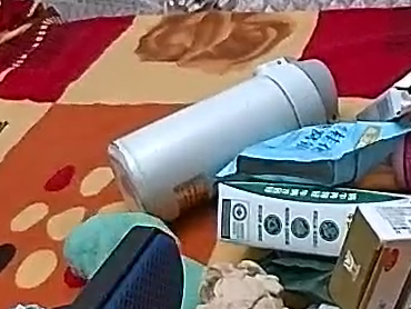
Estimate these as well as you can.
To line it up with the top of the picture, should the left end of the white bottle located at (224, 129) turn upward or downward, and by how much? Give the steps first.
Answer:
Ends: left (123, 192); right (327, 67)
Result: Turn it 31° up
